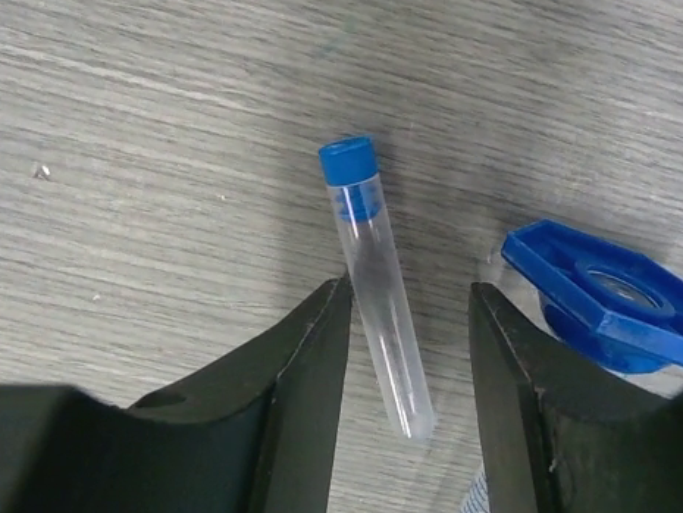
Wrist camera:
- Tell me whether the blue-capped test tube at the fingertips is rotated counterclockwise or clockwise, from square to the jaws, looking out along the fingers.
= Counterclockwise
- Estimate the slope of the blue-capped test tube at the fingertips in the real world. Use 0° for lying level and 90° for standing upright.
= 5 degrees
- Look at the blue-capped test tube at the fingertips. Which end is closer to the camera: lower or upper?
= The upper end
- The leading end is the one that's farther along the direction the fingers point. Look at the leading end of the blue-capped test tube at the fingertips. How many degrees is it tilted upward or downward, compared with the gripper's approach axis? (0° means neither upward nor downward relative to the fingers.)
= Upward by 61 degrees
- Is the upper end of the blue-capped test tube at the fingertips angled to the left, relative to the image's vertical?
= Yes
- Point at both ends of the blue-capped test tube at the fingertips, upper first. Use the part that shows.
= x=344, y=139 and x=416, y=441
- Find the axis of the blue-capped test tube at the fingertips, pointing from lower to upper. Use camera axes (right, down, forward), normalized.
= [-0.23, -0.90, -0.38]
